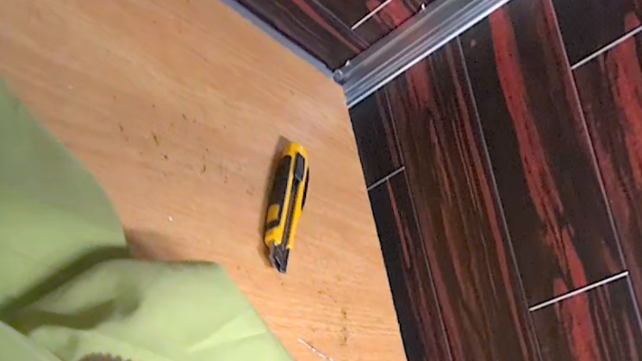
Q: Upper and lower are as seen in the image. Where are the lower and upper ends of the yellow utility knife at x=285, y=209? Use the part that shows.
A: x=272, y=270 and x=298, y=144
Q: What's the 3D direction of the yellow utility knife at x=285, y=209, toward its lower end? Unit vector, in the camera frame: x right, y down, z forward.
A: (-0.13, 0.65, -0.75)
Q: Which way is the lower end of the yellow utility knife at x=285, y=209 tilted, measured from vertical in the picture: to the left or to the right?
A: To the left.
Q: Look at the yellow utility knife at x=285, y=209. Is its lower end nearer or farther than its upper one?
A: Nearer.
